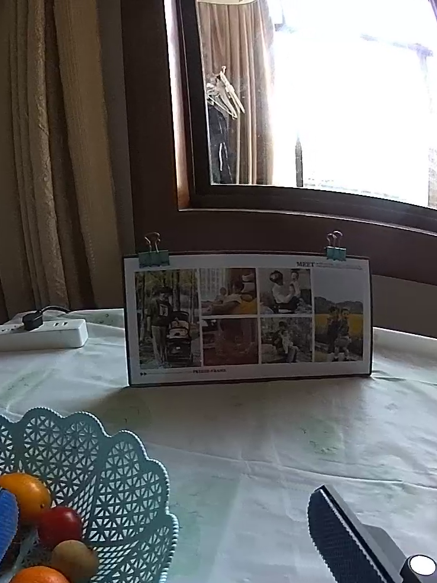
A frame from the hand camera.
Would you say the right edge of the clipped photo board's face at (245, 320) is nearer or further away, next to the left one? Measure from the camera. Further away.
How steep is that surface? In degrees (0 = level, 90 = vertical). 72 degrees.
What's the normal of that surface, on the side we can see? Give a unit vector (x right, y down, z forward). x=0.14, y=-0.06, z=-0.99
